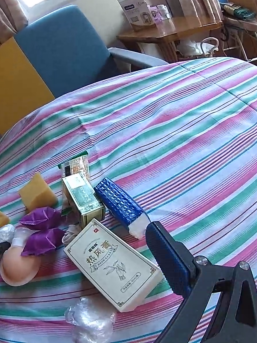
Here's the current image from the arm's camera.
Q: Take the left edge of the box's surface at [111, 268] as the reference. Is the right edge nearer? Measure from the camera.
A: Yes.
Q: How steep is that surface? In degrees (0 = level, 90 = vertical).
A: 3°.
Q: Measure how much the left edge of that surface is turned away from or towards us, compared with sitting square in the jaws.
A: Away from us by 29°.
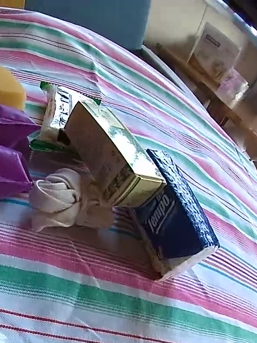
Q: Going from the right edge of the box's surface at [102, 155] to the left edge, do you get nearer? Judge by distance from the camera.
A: No.
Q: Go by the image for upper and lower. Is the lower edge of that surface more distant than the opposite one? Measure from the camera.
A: No.
